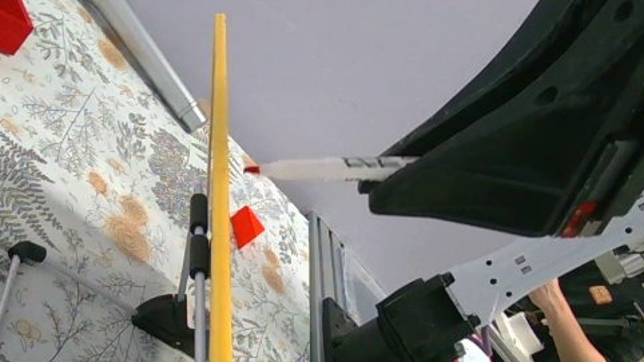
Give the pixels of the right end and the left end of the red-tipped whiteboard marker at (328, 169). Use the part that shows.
(415, 167) and (245, 171)
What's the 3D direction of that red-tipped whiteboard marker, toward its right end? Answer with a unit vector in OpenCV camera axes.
[0.99, -0.01, 0.17]
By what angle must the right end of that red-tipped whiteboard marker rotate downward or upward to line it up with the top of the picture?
Turn it down by 1°.
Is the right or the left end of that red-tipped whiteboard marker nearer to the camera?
Left.
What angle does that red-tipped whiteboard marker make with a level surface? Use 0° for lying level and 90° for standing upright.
47°.
